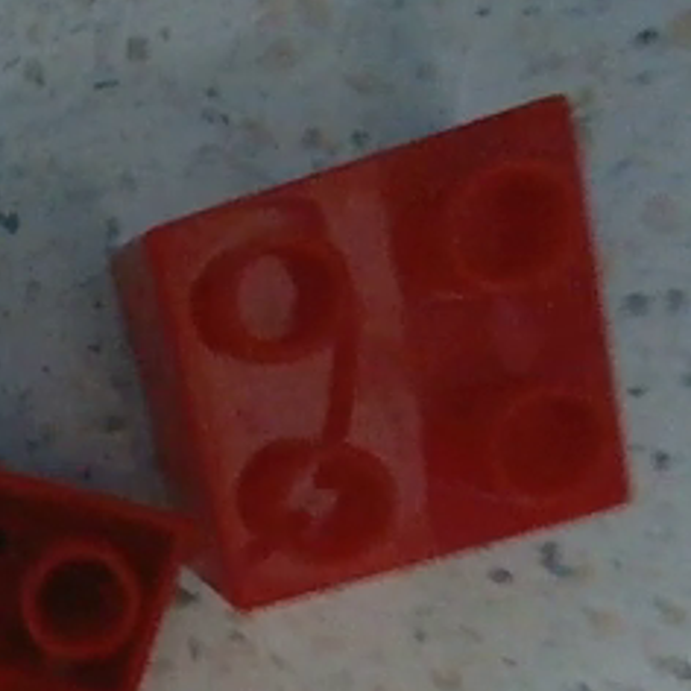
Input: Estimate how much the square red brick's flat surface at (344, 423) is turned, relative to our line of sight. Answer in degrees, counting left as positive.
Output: -13
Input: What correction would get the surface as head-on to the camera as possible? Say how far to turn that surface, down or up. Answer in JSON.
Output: {"turn": "up", "degrees": 4}
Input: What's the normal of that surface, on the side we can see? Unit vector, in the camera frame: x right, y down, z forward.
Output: [0.23, 0.01, -0.97]
